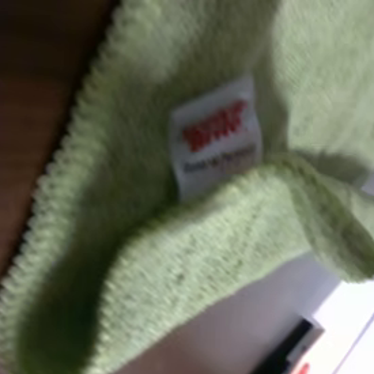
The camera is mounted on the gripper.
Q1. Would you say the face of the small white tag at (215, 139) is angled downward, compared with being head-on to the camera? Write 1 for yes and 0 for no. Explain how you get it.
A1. Normal (right, down, forward): x=0.61, y=0.45, z=-0.65
Result: 1

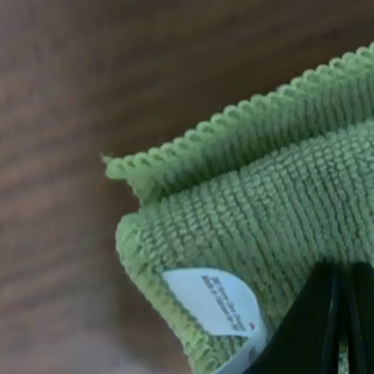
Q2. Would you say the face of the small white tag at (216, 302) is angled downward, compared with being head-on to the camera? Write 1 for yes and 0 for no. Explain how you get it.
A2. Normal (right, down, forward): x=-0.26, y=0.57, z=-0.78
Result: 1

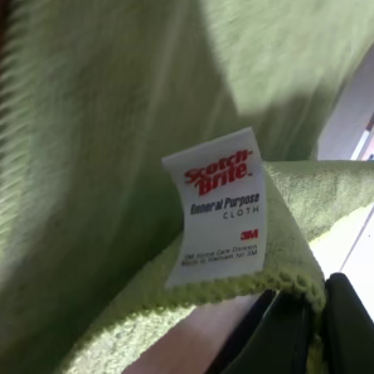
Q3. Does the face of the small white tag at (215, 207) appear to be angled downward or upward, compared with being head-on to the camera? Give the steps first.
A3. Normal (right, down, forward): x=-0.44, y=-0.58, z=-0.68
Result: up

